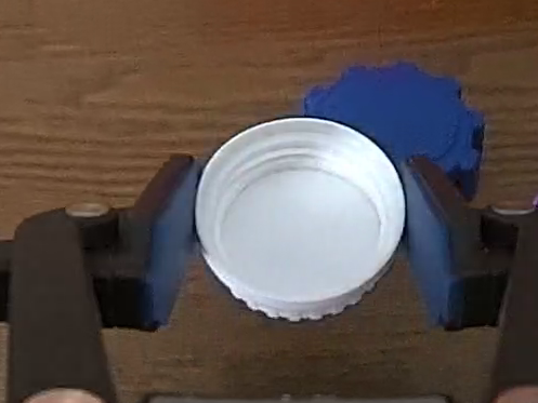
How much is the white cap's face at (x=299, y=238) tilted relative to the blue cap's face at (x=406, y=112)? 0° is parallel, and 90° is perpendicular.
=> 4°
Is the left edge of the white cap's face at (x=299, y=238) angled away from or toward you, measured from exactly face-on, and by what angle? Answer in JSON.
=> {"direction": "toward", "degrees": 1}
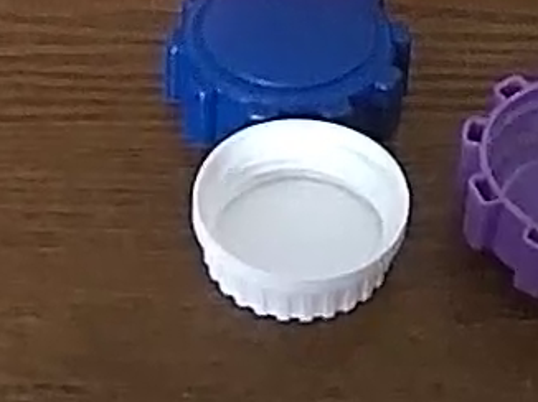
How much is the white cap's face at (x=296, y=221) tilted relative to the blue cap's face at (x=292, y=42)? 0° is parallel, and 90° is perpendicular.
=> 8°
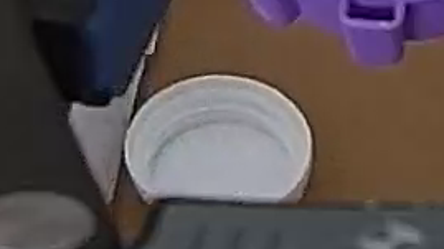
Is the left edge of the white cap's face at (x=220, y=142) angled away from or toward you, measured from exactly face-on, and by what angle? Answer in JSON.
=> {"direction": "away", "degrees": 4}
